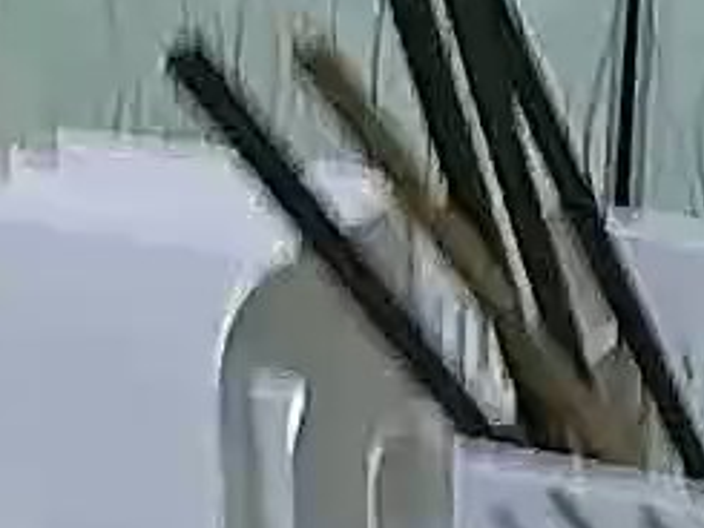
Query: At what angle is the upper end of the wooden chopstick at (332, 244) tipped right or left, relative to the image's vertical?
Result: left by 38°
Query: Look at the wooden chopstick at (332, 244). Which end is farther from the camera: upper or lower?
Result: the lower end
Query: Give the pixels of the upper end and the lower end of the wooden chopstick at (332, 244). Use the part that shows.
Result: (177, 44) and (490, 444)
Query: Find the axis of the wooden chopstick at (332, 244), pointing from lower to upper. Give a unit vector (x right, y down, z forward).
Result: (-0.59, -0.75, -0.29)
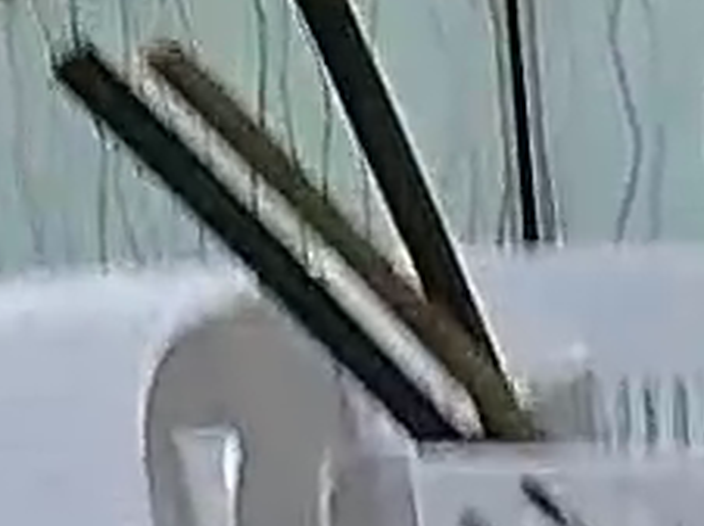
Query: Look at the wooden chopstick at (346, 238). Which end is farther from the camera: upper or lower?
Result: the lower end
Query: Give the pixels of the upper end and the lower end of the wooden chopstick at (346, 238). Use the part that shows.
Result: (152, 49) and (536, 432)
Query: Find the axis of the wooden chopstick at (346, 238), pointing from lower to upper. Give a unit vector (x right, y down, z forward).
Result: (-0.68, -0.70, -0.22)
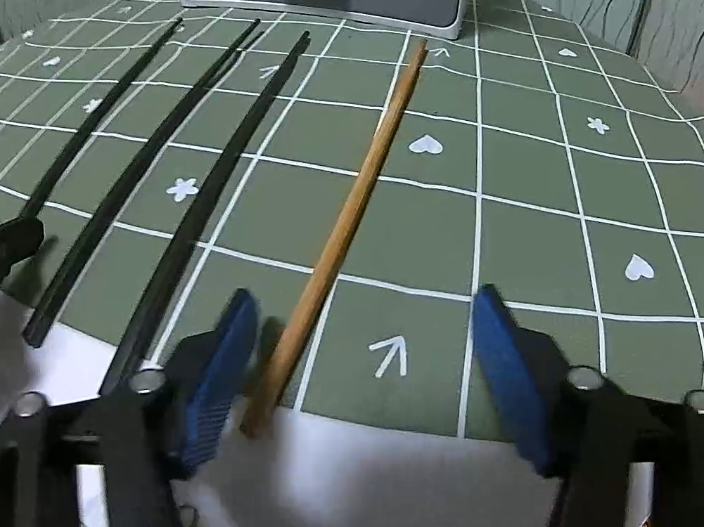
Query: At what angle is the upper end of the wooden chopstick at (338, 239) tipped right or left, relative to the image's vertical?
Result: right by 24°
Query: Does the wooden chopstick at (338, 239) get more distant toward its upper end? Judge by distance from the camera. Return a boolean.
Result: true
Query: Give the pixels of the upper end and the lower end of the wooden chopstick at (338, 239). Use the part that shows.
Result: (427, 40) and (251, 437)
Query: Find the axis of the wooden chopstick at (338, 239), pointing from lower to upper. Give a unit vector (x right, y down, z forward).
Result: (0.31, -0.78, 0.54)
